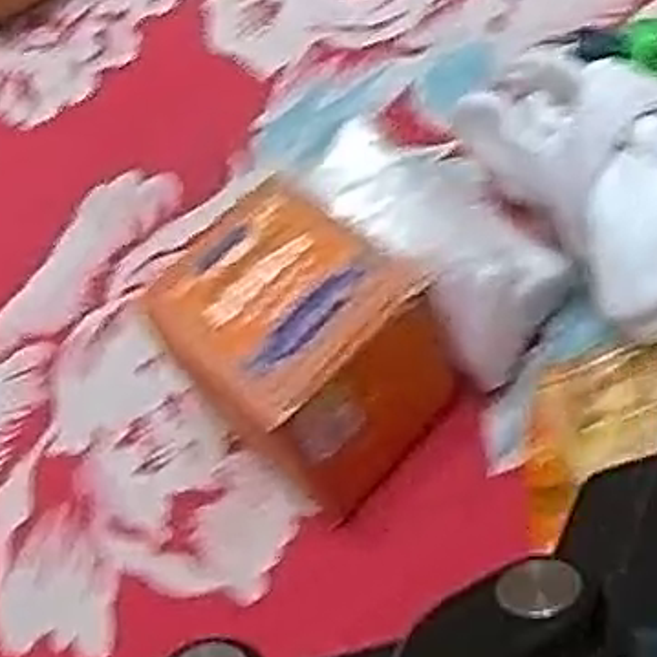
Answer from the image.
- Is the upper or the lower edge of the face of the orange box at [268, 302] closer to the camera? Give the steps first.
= Normal (right, down, forward): [-0.28, -0.55, -0.79]
Result: the lower edge
